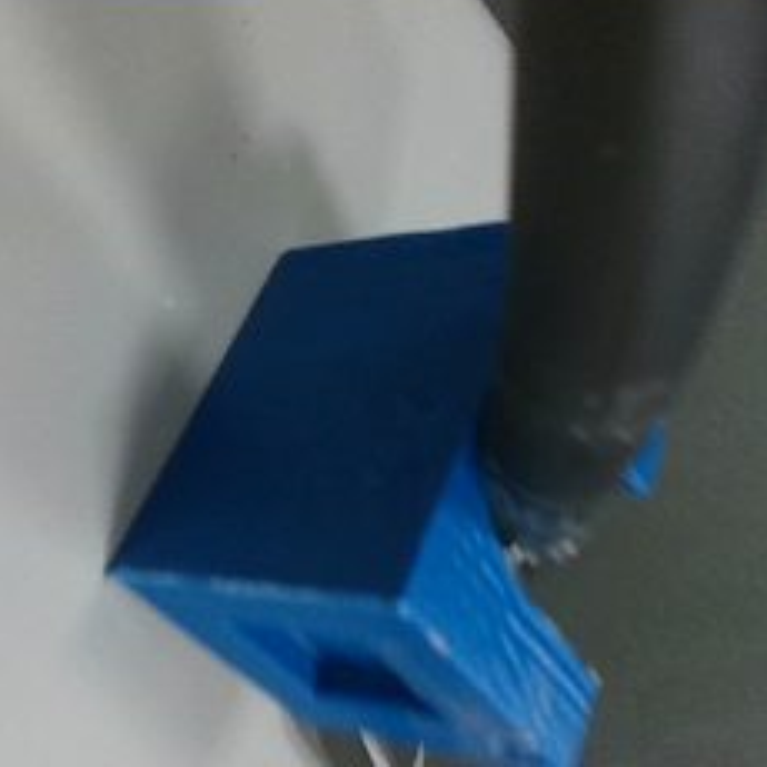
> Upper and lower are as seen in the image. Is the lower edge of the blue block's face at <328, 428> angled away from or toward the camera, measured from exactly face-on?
toward
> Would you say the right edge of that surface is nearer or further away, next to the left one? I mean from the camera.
nearer
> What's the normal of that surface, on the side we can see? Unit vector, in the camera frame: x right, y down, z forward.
(-0.49, -0.60, -0.63)
